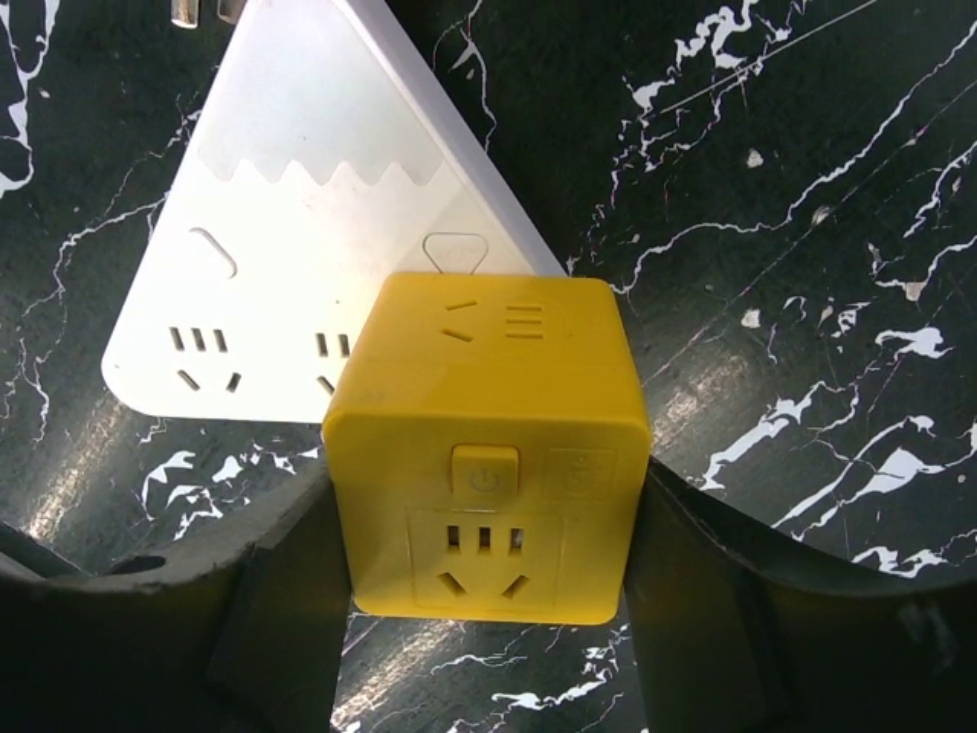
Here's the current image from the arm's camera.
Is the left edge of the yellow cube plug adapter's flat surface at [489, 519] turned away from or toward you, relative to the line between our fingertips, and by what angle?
2° away
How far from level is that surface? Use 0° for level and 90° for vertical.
7°
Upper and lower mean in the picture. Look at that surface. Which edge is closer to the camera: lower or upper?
upper
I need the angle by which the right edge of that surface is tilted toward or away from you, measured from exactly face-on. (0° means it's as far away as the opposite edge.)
3° toward
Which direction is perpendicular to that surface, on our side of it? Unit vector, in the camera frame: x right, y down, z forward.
[-0.04, 0.49, -0.87]
